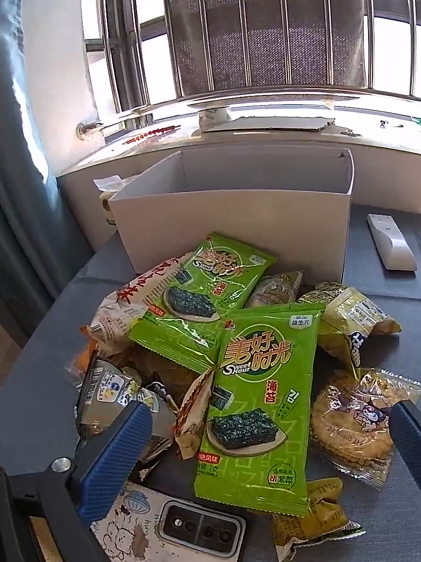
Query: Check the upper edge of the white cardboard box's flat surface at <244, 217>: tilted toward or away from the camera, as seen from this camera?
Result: Toward
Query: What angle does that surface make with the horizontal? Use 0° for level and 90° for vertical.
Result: 89 degrees
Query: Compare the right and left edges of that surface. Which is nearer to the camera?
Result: Right
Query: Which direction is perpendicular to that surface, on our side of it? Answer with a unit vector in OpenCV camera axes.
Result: [-0.32, 0.65, -0.69]
